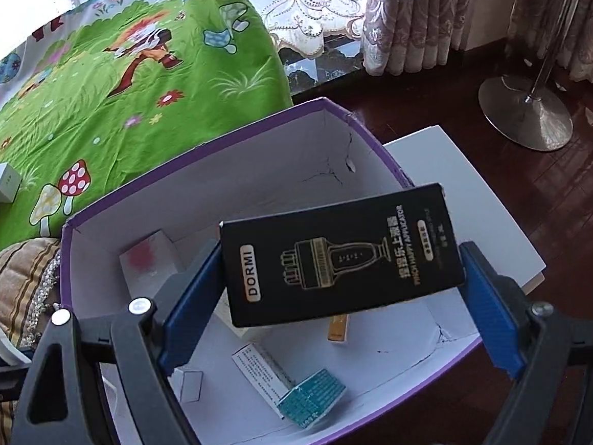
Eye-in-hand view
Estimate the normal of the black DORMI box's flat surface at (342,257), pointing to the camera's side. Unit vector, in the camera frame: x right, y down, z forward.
[-0.12, -0.23, -0.96]
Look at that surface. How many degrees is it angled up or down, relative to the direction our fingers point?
up by 41°
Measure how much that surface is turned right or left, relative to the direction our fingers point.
right by 1°
